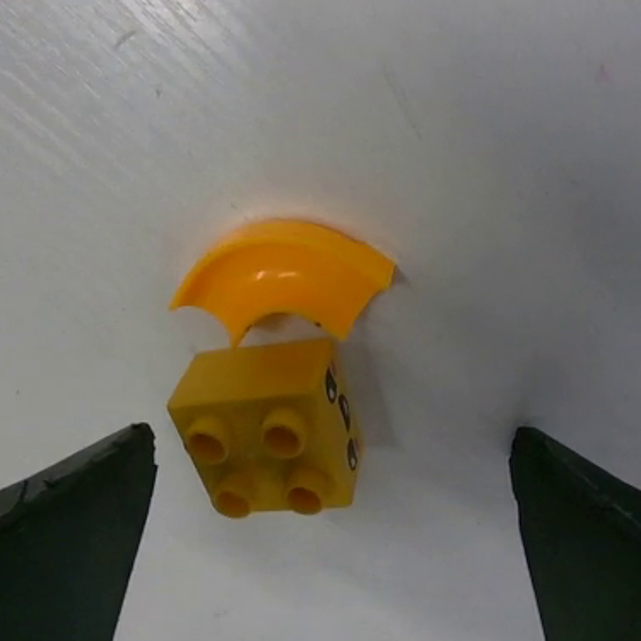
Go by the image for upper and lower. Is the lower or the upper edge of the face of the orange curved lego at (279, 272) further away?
the lower edge

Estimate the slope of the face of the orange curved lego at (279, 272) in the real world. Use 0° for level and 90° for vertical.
3°

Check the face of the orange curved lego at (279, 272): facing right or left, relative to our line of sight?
left

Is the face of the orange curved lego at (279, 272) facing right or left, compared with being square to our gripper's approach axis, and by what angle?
left by 5°

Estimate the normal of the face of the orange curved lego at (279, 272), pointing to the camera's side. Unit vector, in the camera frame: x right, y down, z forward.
x=-0.14, y=0.52, z=-0.84

